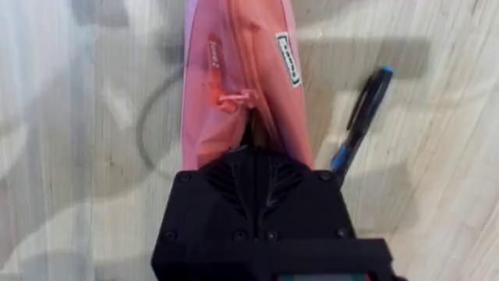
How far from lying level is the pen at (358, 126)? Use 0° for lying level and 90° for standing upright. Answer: 1°.
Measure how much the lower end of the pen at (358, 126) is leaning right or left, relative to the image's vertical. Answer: Left by 24°.
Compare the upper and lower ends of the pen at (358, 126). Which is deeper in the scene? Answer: Lower.
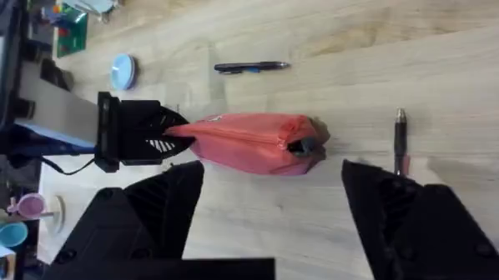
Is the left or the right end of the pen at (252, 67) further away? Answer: Left.
